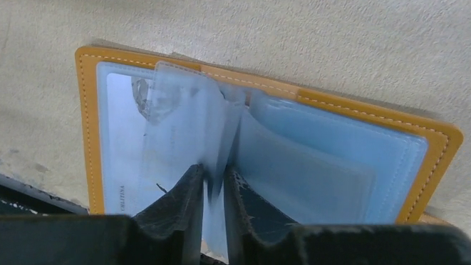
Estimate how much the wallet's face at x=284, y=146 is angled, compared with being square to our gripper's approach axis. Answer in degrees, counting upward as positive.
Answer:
26
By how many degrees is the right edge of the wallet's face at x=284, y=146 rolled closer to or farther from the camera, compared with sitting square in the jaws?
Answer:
14° closer to the camera
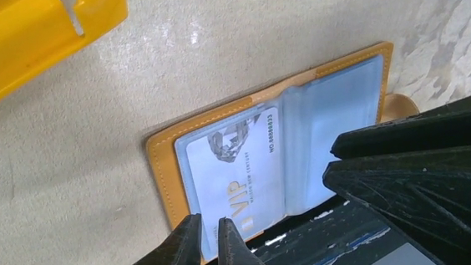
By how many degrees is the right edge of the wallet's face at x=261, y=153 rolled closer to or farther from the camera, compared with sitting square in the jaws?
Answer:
28° farther from the camera
